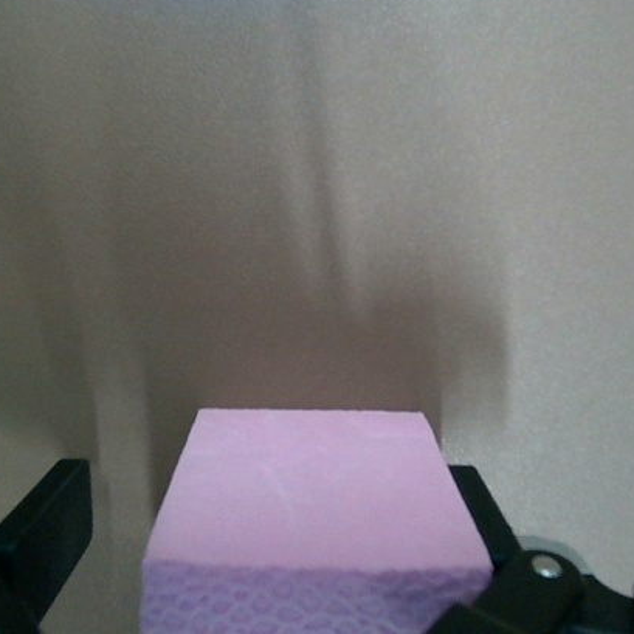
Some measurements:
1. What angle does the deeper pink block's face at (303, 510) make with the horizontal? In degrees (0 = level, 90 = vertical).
86°
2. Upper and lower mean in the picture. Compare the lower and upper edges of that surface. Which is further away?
upper
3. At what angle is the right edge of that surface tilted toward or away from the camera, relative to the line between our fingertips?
away by 3°
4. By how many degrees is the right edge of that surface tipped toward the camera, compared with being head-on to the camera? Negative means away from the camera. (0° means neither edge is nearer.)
-2
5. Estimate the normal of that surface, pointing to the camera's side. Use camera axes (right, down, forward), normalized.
[0.03, -0.96, -0.29]
